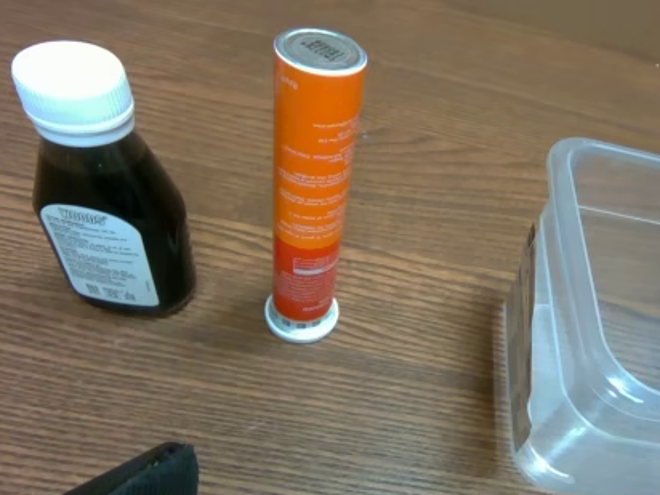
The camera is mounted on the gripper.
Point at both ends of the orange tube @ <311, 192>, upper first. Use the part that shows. <326, 30> and <298, 341>
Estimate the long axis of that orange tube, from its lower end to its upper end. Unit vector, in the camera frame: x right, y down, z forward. [0.10, -0.68, -0.72]
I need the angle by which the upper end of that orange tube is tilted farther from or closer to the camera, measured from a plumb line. 0°
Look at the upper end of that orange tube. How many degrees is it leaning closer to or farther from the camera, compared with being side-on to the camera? 45° closer
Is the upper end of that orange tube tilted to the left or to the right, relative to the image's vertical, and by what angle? 5° right
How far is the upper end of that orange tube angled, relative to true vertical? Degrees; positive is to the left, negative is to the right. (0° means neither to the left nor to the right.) -1
